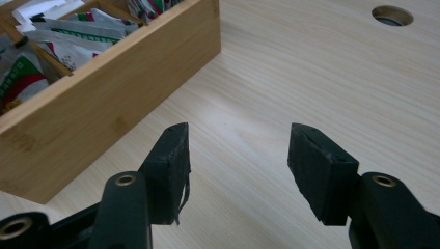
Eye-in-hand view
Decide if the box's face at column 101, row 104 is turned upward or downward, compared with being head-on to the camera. Downward
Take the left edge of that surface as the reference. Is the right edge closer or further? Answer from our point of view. Further
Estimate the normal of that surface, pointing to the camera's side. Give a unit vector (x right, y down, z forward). x=0.78, y=0.50, z=-0.37
